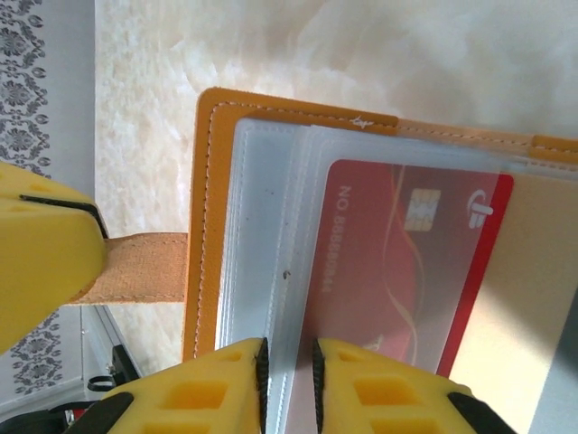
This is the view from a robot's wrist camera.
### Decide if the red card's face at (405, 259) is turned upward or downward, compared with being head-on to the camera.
Down

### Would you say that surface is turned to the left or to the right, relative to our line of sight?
Right

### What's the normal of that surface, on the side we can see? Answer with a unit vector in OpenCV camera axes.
[0.31, 0.29, -0.91]

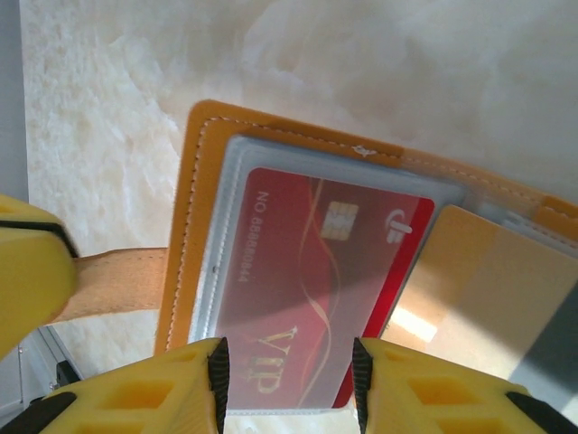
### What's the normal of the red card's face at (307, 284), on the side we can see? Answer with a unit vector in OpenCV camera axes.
[0.22, 0.41, -0.89]

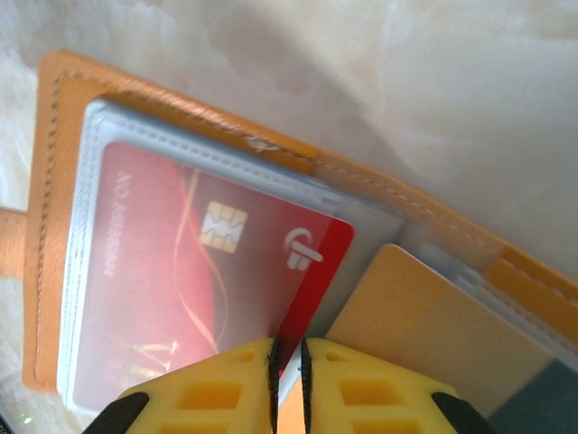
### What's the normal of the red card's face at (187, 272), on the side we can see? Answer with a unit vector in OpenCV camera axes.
[-0.07, 0.40, -0.91]

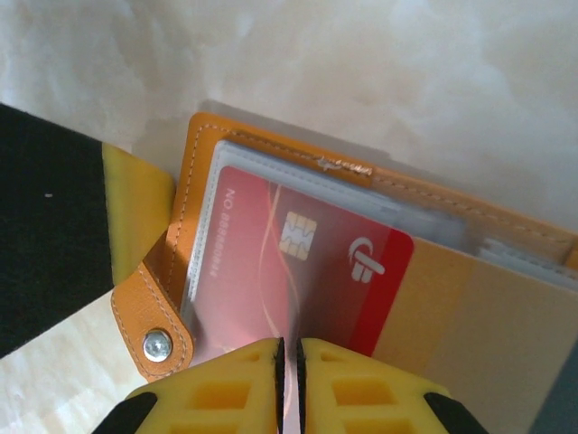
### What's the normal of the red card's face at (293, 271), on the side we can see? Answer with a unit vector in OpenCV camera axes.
[-0.44, 0.14, -0.89]

